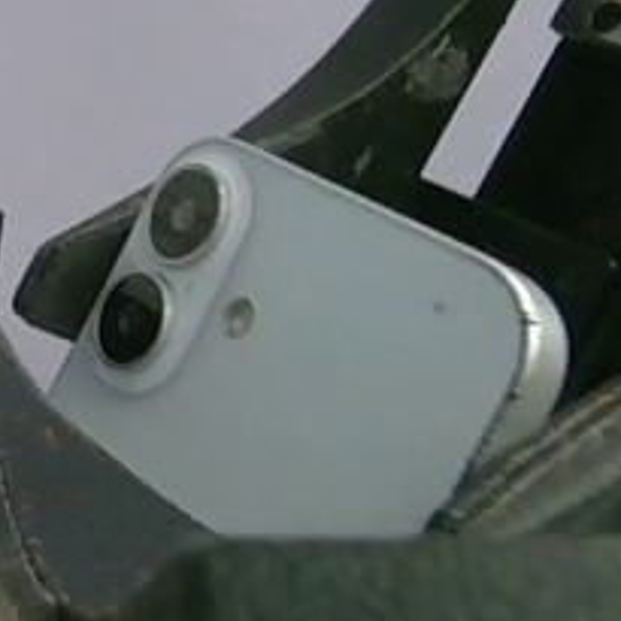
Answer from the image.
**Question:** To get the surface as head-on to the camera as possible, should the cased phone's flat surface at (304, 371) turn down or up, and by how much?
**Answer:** turn it 13 degrees down

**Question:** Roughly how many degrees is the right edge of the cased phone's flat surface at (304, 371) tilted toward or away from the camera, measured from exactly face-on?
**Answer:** 38 degrees toward

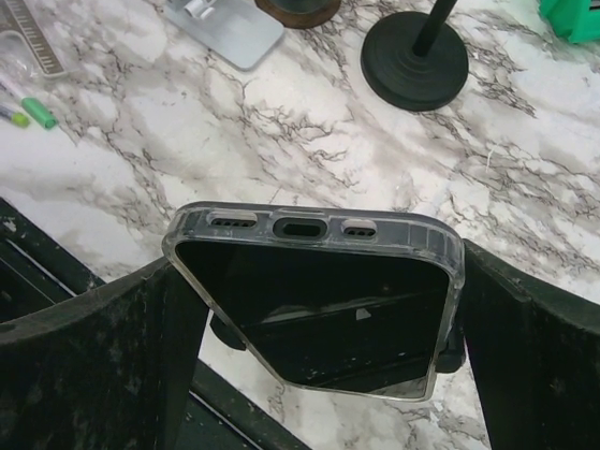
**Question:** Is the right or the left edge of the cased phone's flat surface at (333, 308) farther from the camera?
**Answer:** left

